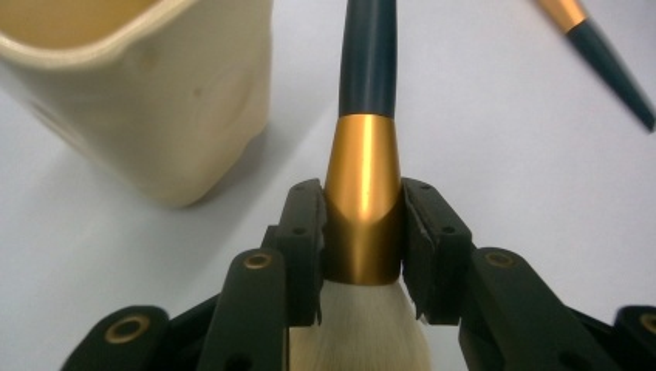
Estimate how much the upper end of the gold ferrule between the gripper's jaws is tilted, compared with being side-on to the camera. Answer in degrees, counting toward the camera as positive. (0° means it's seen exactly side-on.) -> 0
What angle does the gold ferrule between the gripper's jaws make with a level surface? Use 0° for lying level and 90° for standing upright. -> 18 degrees
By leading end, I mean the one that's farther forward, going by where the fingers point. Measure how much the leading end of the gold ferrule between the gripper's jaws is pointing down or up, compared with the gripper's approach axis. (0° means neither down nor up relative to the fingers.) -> 70 degrees up
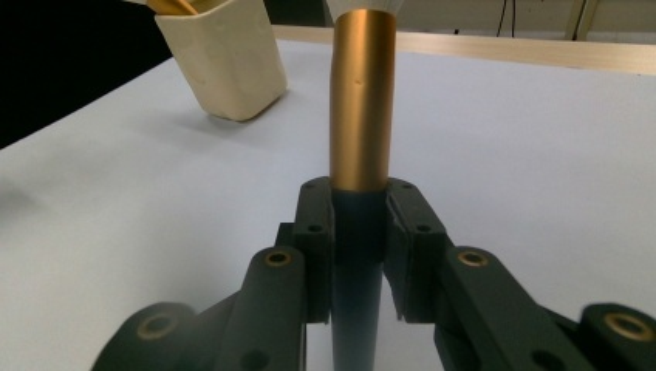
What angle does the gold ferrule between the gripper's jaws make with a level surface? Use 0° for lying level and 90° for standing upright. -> 56 degrees
